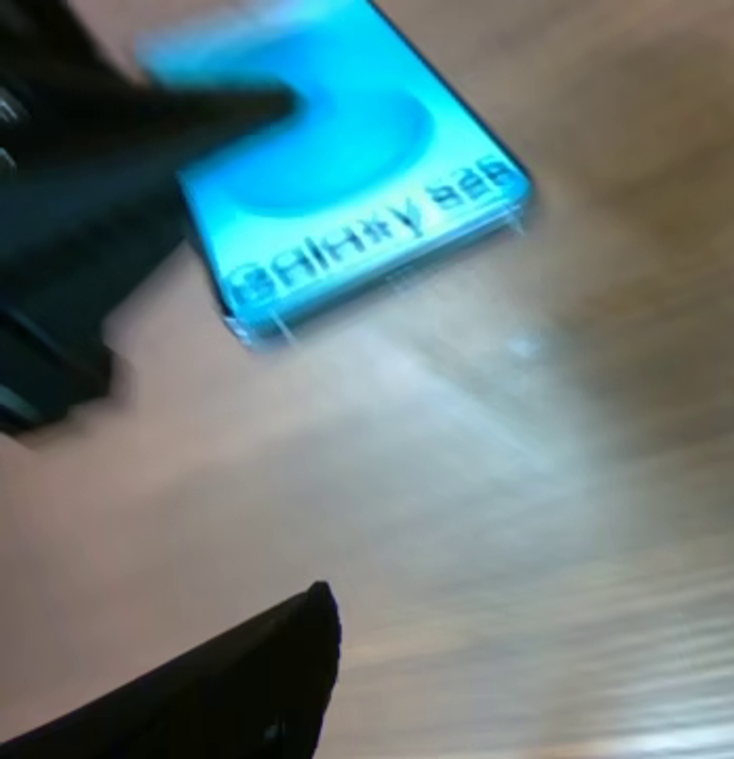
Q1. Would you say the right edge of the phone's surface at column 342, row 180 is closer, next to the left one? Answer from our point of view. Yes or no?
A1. Yes

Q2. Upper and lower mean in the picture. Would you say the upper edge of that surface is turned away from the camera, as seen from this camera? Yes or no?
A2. Yes

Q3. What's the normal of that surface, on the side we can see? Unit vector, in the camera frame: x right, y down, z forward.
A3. (-0.41, -0.52, -0.75)

